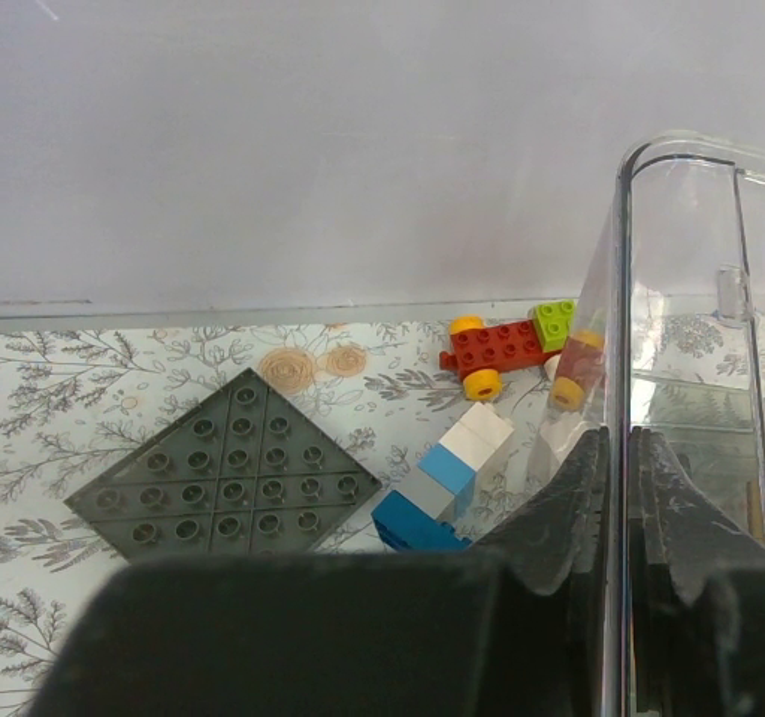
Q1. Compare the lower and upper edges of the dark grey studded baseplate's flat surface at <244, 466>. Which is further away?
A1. the upper edge

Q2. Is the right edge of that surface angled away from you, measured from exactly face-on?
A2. no

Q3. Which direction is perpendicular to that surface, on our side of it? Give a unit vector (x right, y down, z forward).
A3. x=-0.09, y=-0.47, z=-0.88

